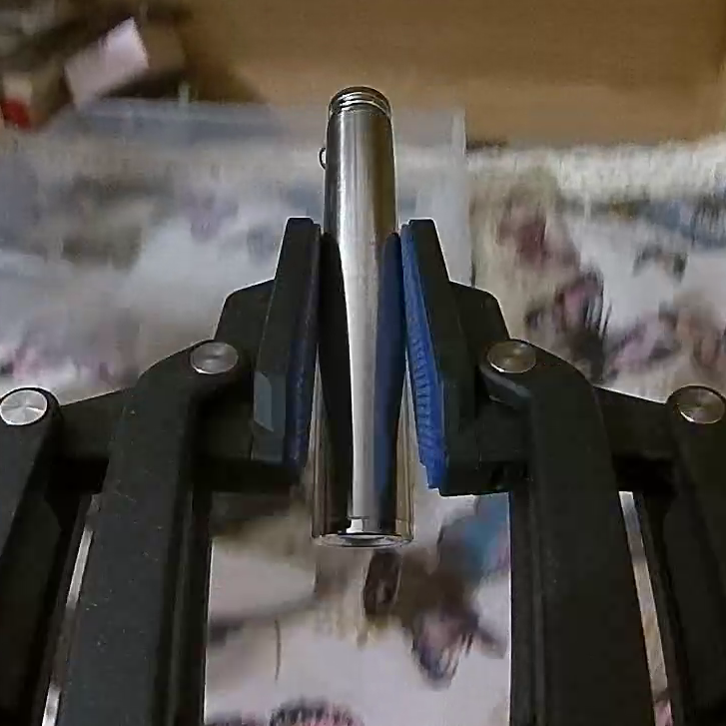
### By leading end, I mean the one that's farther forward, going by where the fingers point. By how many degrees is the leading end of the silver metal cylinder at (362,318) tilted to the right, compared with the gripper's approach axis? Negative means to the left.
0

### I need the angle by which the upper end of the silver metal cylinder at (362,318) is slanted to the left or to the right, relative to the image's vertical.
1 degree left

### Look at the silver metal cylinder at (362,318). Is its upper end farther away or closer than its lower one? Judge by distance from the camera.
farther away

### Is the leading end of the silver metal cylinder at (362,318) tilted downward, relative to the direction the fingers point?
no

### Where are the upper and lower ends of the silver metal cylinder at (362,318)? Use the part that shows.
(359,88) and (364,545)

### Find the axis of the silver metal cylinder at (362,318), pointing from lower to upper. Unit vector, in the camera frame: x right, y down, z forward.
(-0.01, -0.92, 0.39)

